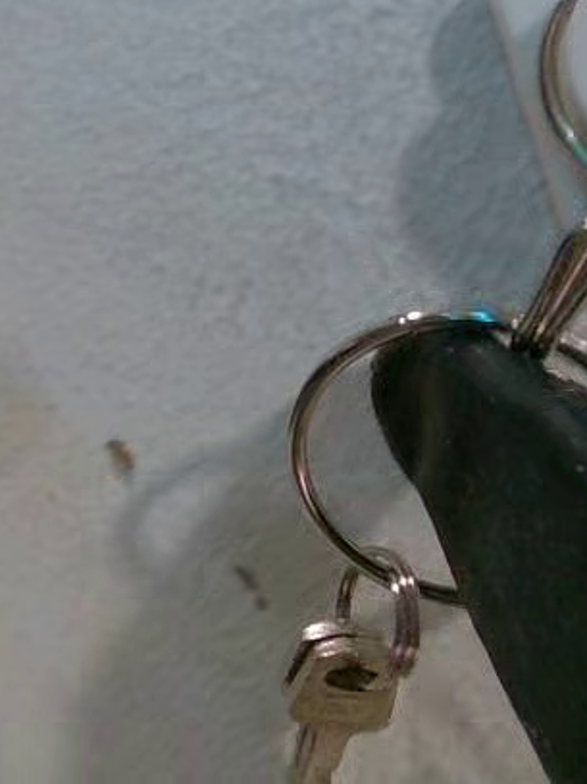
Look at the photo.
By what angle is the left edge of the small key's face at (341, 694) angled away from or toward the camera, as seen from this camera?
1 degree toward
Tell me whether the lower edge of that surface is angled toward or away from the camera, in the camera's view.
away
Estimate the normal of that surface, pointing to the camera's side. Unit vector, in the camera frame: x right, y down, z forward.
[0.01, 0.54, -0.84]
